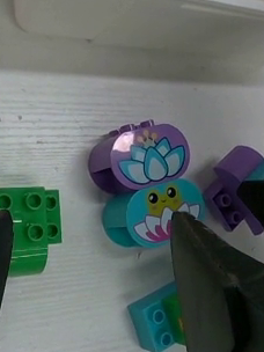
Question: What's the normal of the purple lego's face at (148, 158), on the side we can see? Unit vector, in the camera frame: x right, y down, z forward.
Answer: (0.51, -0.13, -0.85)

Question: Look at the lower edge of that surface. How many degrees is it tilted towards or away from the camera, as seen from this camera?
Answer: towards by 11°

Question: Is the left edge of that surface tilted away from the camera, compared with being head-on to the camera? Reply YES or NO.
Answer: NO

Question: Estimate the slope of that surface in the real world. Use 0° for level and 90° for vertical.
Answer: 1°

